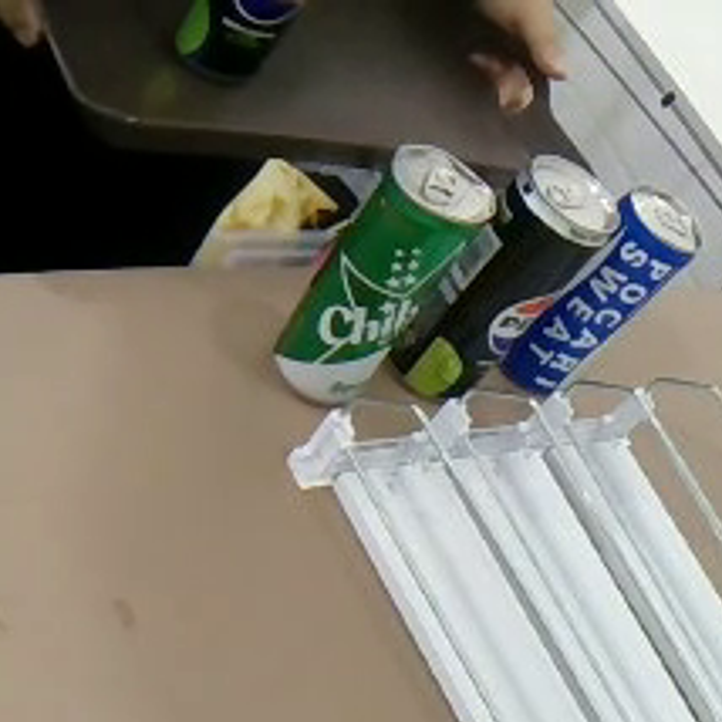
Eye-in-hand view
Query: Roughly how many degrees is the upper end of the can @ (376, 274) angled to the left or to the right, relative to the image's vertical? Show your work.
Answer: Ends: upper (455, 159); lower (300, 393)
Result: 33° to the right.
